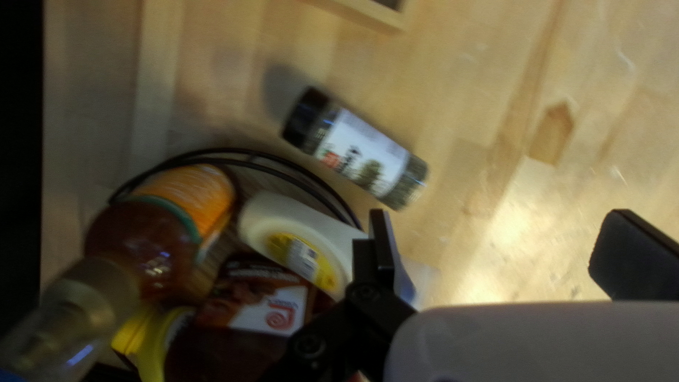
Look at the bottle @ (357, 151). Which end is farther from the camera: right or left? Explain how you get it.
Ends: right (420, 193); left (293, 109)
Axis, left to right (right, down, forward): (0.83, 0.53, 0.17)
Result: right
